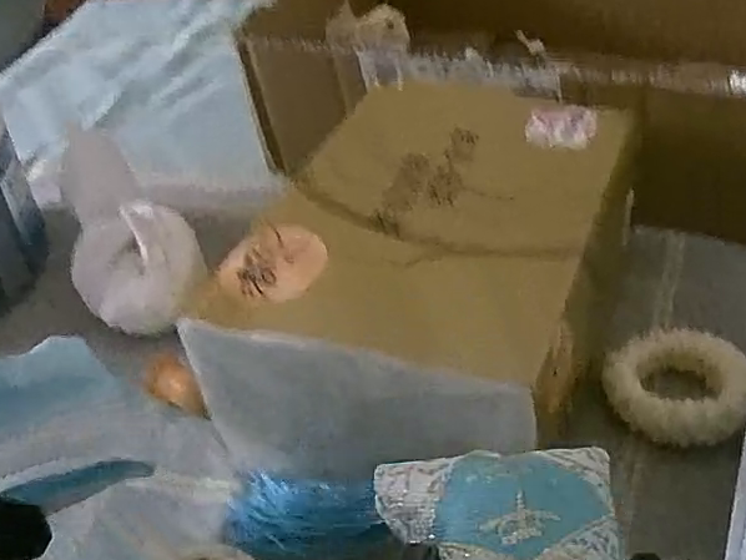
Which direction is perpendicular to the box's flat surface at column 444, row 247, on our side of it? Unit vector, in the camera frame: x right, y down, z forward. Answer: (-0.12, -0.76, -0.64)
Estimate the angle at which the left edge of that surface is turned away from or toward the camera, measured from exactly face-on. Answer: away from the camera by 6°
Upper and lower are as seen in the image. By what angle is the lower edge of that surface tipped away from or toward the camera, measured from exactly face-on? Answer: toward the camera by 51°
